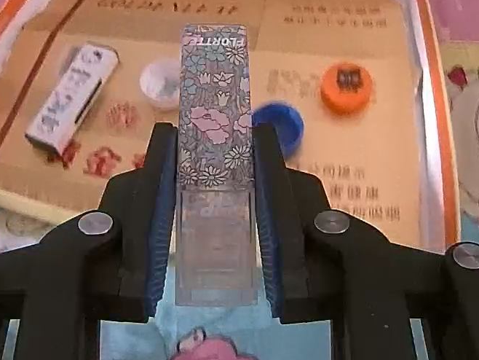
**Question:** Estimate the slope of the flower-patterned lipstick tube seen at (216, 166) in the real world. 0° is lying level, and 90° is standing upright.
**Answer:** 15°

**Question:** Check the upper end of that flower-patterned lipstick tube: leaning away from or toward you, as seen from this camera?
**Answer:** away

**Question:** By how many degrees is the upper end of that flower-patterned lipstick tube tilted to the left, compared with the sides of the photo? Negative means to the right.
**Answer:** 0

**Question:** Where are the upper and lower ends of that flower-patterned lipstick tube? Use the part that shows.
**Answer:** (216, 24) and (216, 306)

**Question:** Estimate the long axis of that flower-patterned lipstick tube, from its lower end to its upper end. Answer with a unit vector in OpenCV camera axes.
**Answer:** x=-0.02, y=-0.98, z=0.22

